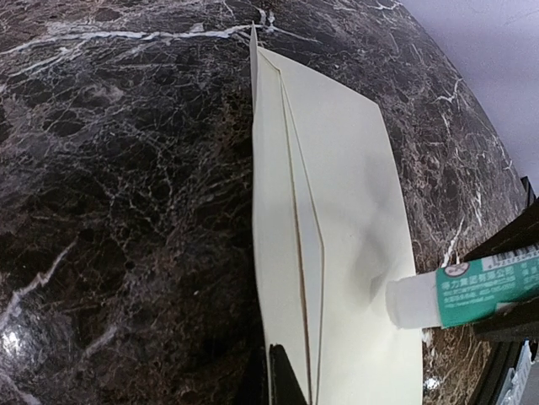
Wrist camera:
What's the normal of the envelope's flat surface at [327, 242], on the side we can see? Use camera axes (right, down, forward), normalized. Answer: [0.44, -0.34, -0.83]
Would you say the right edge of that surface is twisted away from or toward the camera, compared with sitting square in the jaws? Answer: away from the camera
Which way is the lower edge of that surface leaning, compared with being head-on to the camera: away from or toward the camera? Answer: toward the camera
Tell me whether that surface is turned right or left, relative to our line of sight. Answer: right
